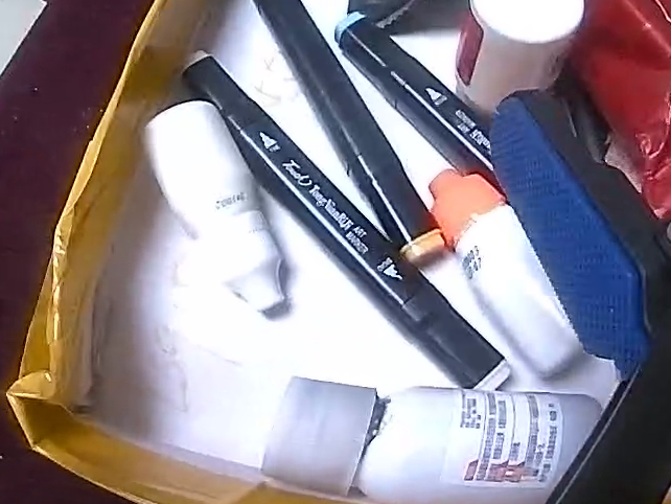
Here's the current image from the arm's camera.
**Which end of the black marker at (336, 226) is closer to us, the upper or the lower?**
The lower end.

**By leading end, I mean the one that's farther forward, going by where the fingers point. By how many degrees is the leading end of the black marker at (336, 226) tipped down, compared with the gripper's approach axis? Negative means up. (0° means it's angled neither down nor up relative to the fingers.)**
-21

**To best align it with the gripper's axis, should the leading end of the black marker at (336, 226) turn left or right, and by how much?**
Turn it right by 35°.

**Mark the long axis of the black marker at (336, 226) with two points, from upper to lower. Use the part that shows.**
(194, 61) and (484, 380)

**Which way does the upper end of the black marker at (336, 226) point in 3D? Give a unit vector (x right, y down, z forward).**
(-0.63, -0.74, 0.23)

